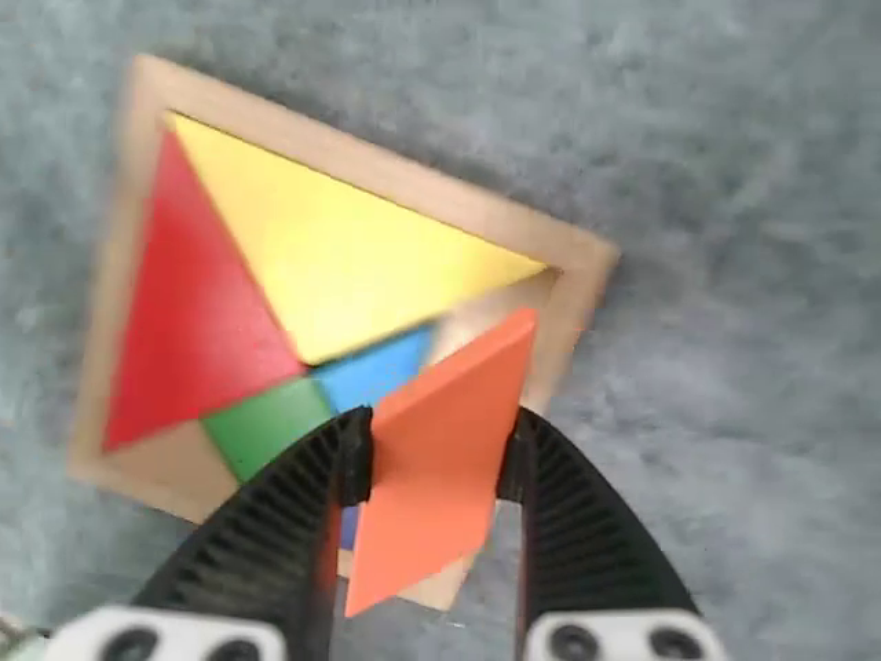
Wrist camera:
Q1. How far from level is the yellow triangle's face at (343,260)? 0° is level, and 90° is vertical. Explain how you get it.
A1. Normal (right, down, forward): x=-0.16, y=0.30, z=-0.94
Up: x=-0.11, y=0.29, z=-0.95
Result: 3°

